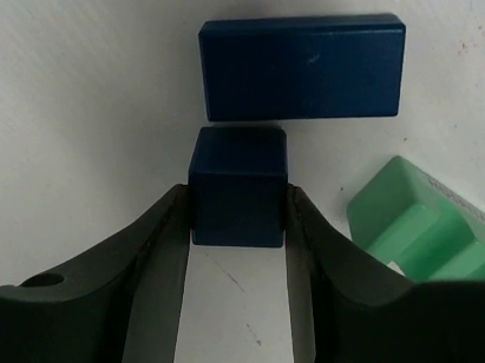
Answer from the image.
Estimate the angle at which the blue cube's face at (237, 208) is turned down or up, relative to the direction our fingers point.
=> up by 23°
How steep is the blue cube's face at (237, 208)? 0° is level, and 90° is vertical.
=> 1°
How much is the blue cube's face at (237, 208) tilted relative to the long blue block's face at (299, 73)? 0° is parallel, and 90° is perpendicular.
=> 1°
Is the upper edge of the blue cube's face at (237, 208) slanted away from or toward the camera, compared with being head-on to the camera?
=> toward
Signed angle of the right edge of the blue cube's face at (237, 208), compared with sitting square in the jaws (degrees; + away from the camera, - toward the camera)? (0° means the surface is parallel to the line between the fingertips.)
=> -1
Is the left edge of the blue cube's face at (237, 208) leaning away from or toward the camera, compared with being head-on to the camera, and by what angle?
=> away by 4°
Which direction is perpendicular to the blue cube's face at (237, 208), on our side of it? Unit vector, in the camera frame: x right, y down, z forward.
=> x=-0.06, y=0.54, z=-0.84
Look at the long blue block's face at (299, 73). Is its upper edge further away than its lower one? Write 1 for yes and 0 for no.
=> 0
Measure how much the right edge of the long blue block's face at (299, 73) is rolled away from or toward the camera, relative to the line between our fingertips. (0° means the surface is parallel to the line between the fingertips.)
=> toward by 2°
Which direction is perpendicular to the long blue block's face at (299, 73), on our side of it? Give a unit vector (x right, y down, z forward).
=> x=-0.07, y=0.53, z=-0.84
